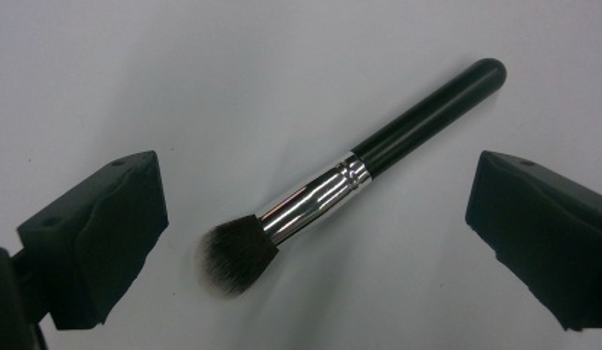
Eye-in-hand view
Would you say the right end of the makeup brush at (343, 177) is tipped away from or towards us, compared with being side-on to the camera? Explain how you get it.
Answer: Ends: right (502, 64); left (204, 276)
Axis, left to right (right, down, forward): [0.81, -0.57, 0.08]
Result: away
